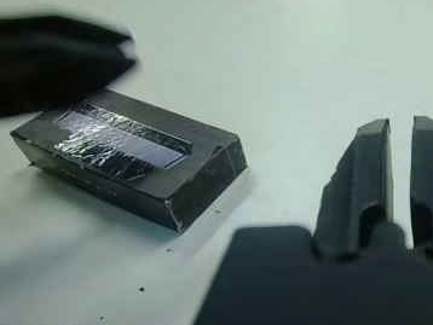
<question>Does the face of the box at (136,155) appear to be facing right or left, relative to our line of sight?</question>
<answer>Left.</answer>
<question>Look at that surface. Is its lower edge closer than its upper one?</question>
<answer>Yep.</answer>
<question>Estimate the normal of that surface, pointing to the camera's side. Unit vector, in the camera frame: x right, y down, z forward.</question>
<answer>x=-0.26, y=-0.69, z=-0.68</answer>
